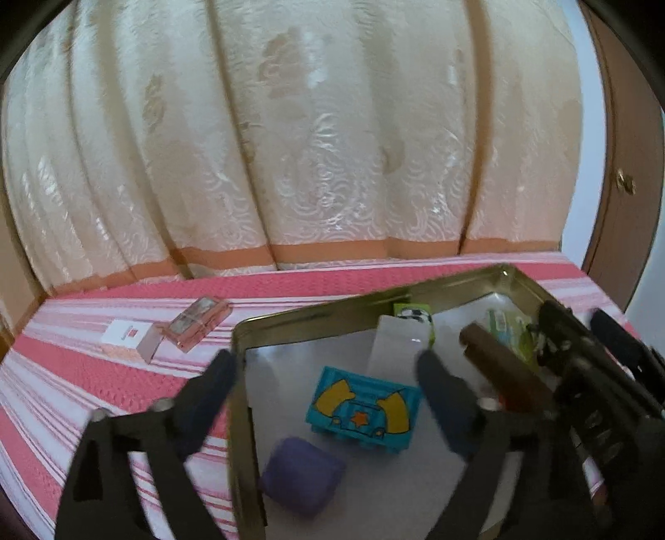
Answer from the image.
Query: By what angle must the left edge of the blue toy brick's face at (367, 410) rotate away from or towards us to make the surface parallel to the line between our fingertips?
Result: Turn it 14° towards us
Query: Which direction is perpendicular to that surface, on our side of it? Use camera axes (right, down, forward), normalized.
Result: [-0.20, -0.58, -0.79]
